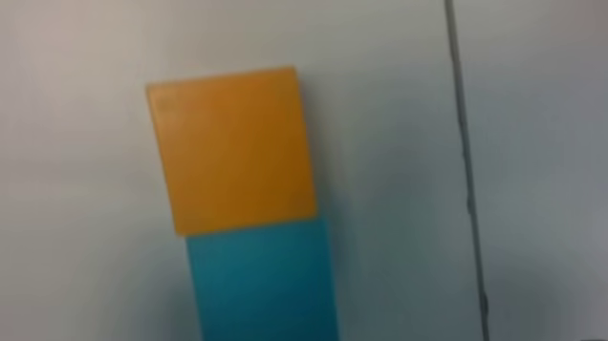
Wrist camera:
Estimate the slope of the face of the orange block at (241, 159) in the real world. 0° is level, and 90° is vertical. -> 4 deg
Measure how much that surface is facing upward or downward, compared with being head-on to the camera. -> 4 deg down
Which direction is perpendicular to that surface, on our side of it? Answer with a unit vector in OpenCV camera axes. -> [0.15, 0.09, -0.98]
